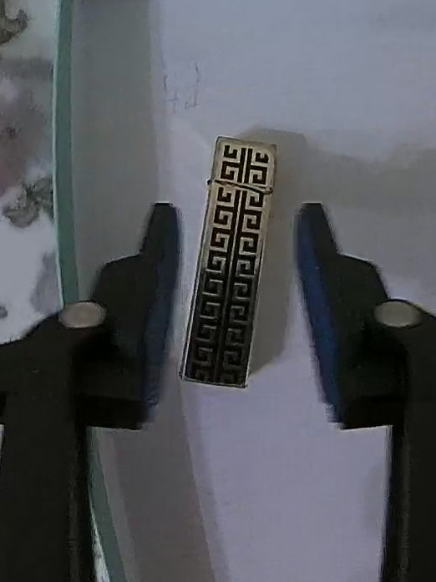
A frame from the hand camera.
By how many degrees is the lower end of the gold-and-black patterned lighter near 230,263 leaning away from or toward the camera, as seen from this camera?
4 degrees toward
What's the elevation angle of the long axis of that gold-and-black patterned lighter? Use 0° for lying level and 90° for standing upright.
1 degree
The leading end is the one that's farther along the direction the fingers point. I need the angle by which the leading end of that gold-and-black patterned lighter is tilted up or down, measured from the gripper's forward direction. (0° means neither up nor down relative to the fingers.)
52 degrees up
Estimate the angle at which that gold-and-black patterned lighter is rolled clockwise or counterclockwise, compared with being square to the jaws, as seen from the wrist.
9 degrees clockwise
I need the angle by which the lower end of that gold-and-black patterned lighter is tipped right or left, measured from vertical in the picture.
8 degrees left
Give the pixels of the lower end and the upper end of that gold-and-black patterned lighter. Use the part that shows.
213,386 and 246,139
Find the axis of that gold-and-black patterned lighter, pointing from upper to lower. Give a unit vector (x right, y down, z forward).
(-0.13, 0.99, 0.00)
